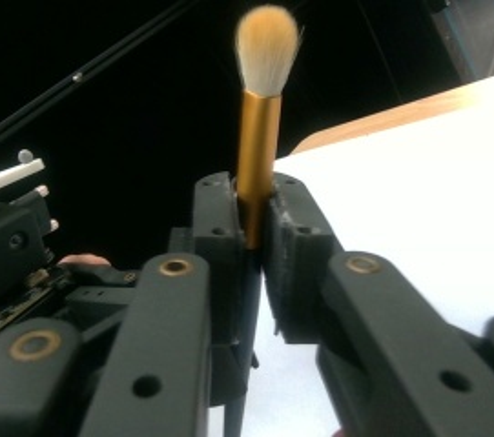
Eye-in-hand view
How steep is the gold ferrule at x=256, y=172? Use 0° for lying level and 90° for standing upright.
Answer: 51°
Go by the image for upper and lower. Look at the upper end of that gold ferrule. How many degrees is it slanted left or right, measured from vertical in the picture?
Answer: 4° right
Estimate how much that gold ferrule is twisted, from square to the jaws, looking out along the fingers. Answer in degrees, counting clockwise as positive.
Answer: 2
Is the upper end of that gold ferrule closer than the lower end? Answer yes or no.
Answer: yes
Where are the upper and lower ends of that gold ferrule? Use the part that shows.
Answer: x=262, y=92 and x=250, y=248
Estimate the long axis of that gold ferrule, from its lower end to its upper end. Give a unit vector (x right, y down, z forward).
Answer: [0.07, -0.95, -0.32]
